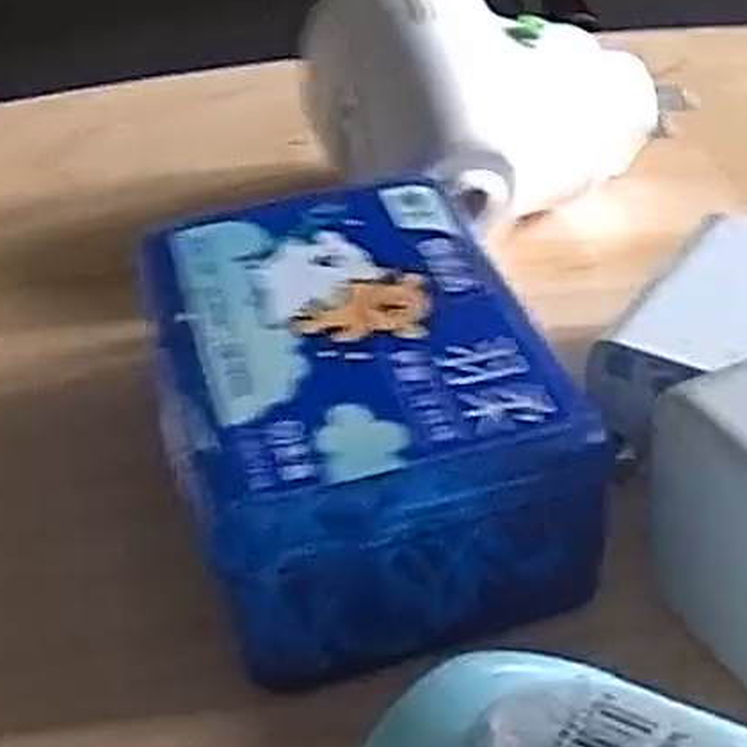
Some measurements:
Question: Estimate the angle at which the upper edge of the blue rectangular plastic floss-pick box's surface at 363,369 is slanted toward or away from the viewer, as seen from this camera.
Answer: 55 degrees away from the viewer

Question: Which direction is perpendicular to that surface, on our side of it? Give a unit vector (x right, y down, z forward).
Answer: (-0.11, -0.81, -0.58)

